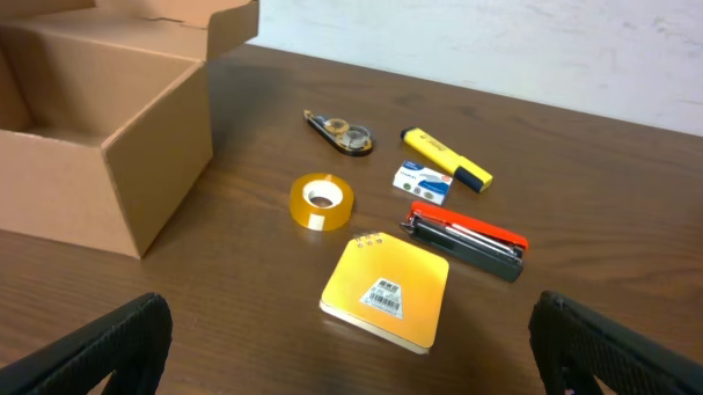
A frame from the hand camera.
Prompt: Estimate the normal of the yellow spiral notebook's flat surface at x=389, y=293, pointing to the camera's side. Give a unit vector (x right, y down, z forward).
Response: x=0.15, y=-0.70, z=-0.69

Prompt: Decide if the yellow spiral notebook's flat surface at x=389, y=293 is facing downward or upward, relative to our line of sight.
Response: Up.

